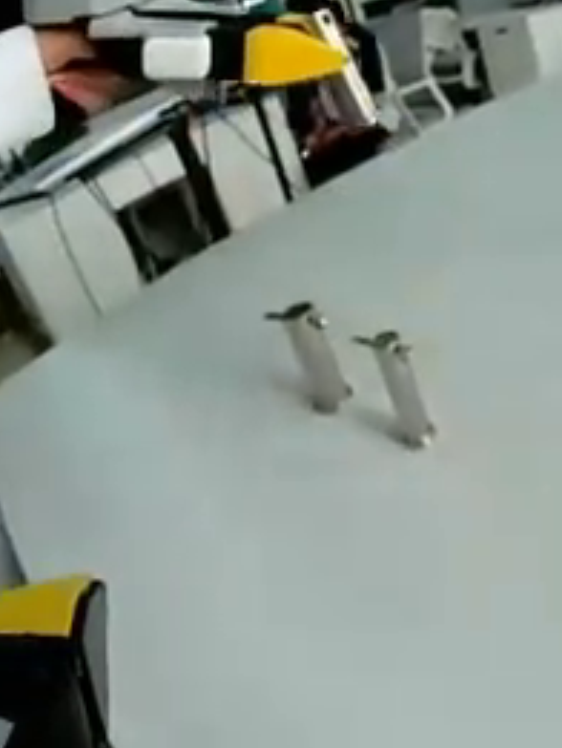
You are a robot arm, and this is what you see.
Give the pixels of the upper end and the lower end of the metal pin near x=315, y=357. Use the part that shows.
x=296, y=303 and x=335, y=410
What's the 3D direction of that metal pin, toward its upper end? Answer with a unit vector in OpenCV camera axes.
(-0.33, -0.81, -0.49)
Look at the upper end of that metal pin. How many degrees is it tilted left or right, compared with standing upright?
1 degree right
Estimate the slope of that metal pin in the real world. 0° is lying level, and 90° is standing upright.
88 degrees
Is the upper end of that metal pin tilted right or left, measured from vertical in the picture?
left
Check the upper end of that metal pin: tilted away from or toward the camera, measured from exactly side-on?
toward
